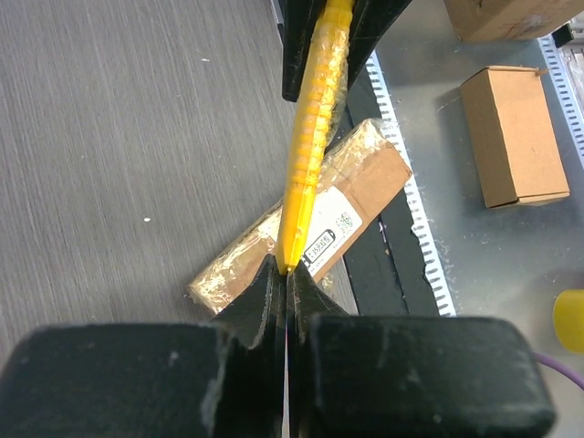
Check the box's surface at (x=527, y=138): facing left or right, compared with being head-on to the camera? Right
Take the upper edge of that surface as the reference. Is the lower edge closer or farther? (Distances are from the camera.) Closer
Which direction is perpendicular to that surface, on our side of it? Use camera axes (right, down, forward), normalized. [0.27, -0.19, -0.94]
